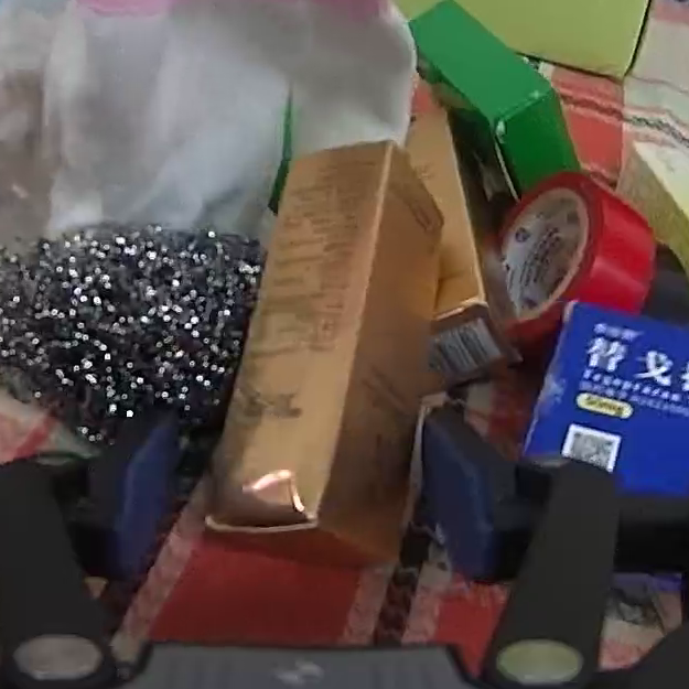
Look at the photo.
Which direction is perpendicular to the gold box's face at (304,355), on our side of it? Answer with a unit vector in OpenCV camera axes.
x=-0.29, y=-0.47, z=-0.83

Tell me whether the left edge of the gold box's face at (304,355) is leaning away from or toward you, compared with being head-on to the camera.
Away.

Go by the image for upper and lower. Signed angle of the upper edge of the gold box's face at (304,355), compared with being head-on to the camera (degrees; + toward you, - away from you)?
-29

